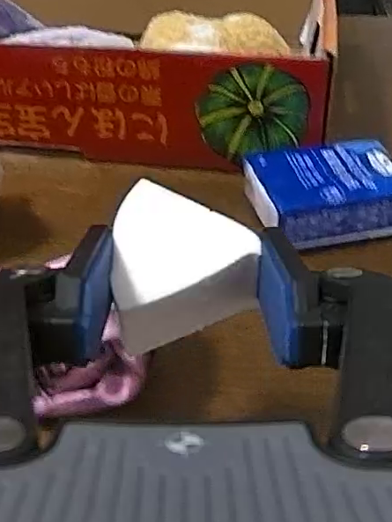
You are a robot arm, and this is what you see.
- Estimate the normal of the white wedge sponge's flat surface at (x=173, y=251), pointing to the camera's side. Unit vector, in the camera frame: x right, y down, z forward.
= (-0.01, -0.59, -0.81)
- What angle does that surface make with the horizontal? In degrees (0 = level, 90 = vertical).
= 16 deg.
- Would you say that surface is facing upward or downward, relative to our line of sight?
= Up.
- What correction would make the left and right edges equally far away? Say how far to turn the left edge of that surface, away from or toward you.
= Turn it 2 deg toward me.
